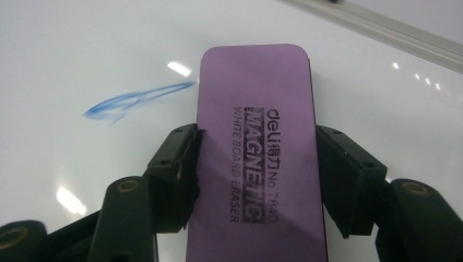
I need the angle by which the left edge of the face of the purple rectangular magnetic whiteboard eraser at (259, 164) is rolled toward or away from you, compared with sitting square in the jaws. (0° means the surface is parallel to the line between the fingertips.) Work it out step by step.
Normal (right, down, forward): (-0.07, -0.30, -0.95)
Line between the fingertips: (1.00, 0.01, 0.01)
Result: 5° away from me

